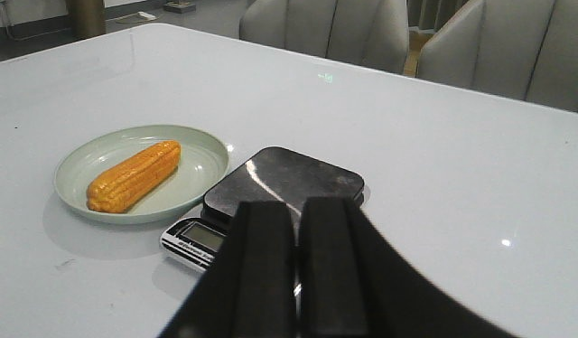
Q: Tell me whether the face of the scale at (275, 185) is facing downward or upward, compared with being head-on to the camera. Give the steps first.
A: Normal (right, down, forward): [0.04, -0.83, -0.55]
Result: upward
